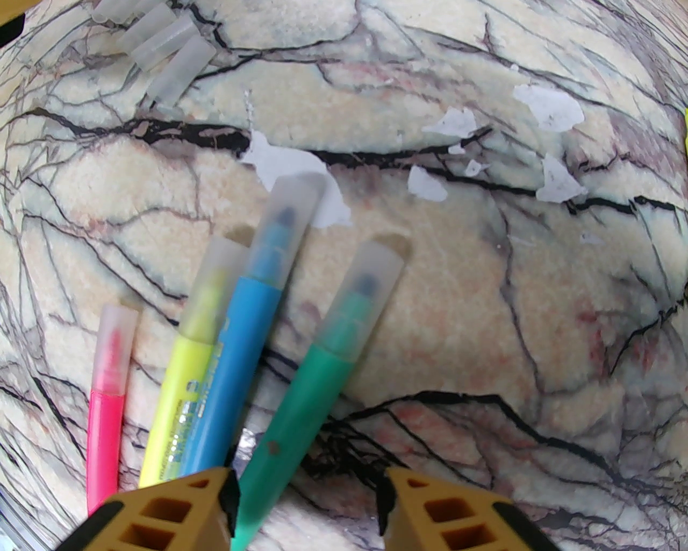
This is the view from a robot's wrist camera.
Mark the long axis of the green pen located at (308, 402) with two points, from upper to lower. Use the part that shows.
(385, 246) and (225, 547)
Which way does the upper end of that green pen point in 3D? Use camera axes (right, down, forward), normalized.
(0.44, -0.88, 0.17)
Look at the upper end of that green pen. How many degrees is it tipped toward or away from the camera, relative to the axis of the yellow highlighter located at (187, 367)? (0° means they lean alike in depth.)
4° away from the camera
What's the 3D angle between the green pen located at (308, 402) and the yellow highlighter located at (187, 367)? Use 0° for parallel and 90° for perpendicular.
8°
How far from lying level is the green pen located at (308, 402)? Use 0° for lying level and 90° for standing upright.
6°
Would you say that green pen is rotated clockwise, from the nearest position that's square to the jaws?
Yes
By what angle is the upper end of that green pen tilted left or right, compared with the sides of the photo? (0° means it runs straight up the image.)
28° right
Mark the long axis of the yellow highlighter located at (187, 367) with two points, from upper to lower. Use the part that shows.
(231, 240) and (153, 492)
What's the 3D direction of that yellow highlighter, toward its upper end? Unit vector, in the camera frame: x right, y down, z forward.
(0.33, -0.94, 0.11)
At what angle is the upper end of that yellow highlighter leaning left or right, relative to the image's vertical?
17° right
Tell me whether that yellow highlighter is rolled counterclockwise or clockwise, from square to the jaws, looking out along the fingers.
Clockwise
